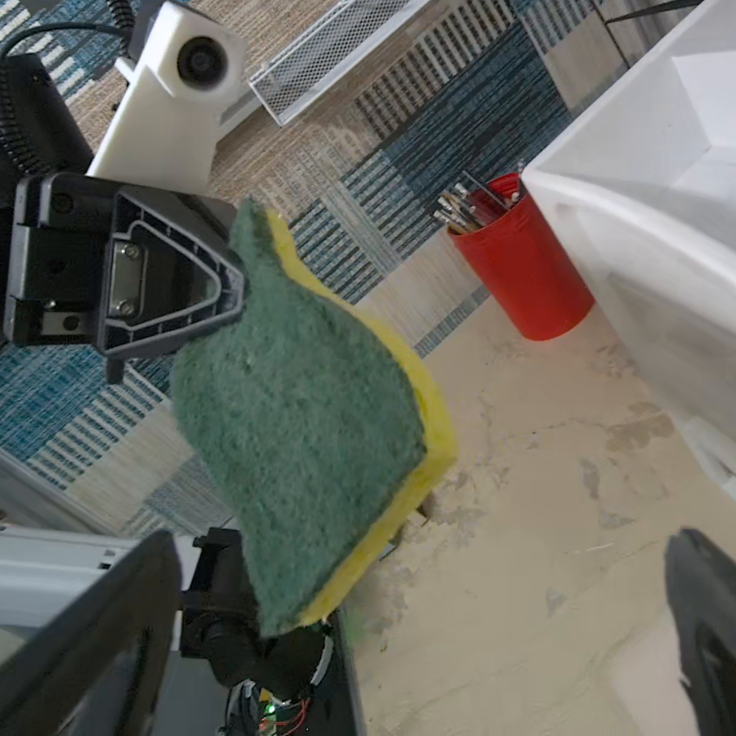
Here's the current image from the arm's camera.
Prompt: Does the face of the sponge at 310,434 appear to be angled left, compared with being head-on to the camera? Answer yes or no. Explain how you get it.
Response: Normal (right, down, forward): [-0.68, -0.12, -0.73]
Result: Yes

